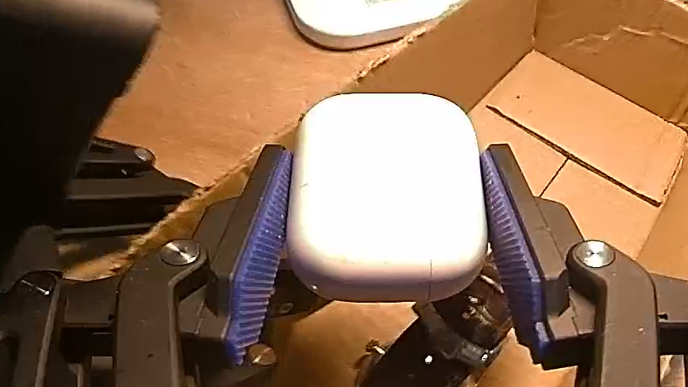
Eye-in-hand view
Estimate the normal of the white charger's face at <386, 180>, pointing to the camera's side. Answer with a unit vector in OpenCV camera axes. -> (-0.06, -0.45, -0.89)
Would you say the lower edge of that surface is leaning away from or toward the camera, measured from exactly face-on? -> Toward the camera.
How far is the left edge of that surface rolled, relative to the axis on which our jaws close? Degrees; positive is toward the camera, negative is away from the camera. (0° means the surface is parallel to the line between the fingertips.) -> 0
